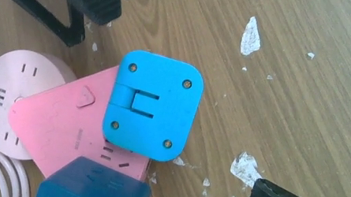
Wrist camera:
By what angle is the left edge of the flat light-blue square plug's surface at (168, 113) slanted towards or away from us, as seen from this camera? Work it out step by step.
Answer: Normal (right, down, forward): (-0.08, 0.04, -1.00)
Result: Away by 6°
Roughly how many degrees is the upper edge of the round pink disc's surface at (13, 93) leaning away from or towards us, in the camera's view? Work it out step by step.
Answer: Normal (right, down, forward): (-0.16, 0.02, -0.99)
Result: 0°
